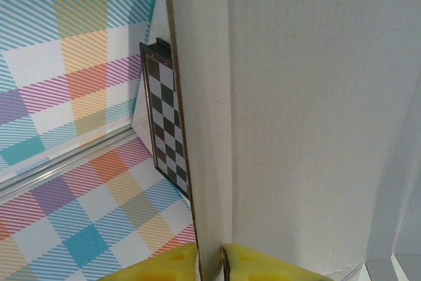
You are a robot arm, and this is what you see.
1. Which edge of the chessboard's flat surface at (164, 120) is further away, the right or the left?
left
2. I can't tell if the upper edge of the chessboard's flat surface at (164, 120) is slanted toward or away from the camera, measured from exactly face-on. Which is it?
toward
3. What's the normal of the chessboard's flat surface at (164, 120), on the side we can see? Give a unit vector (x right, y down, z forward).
(-0.71, 0.43, -0.56)
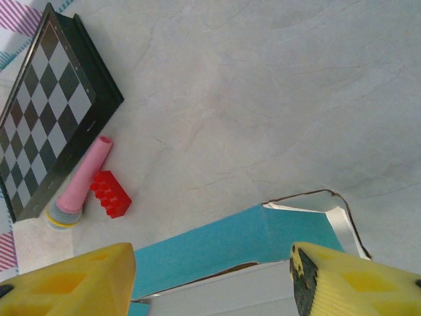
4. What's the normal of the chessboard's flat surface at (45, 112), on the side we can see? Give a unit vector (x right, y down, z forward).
(-0.54, 0.07, -0.84)
